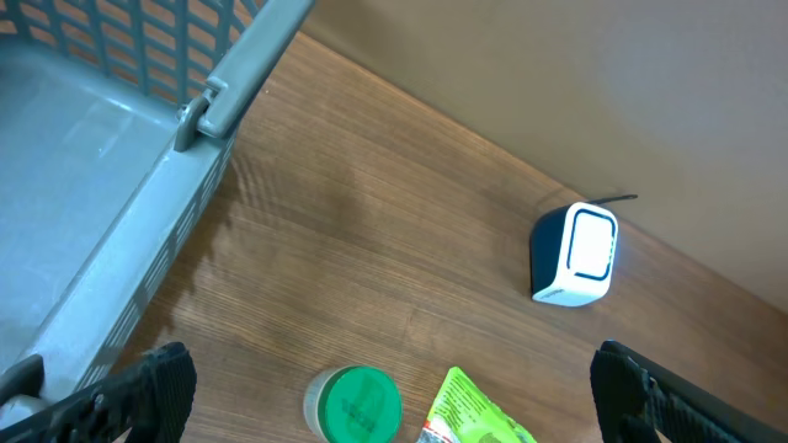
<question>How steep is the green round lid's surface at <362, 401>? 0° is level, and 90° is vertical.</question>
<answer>1°</answer>
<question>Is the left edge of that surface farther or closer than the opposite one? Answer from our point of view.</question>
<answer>Closer</answer>
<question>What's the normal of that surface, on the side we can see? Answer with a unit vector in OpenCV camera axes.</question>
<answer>x=0.37, y=-0.33, z=-0.87</answer>
